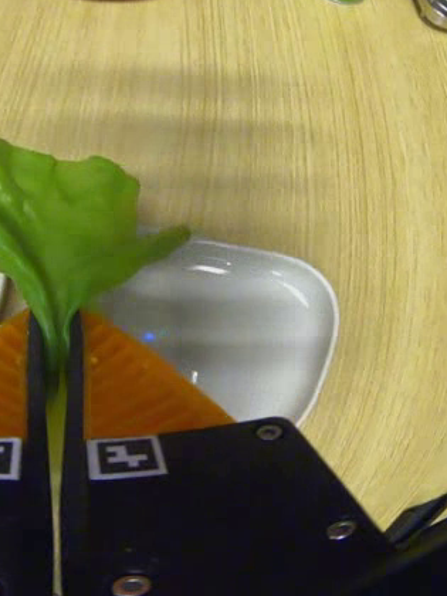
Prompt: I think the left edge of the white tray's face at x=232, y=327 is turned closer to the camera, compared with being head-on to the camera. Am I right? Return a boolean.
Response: True

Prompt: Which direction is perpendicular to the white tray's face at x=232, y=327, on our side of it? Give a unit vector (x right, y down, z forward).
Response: [0.21, -0.04, -0.98]

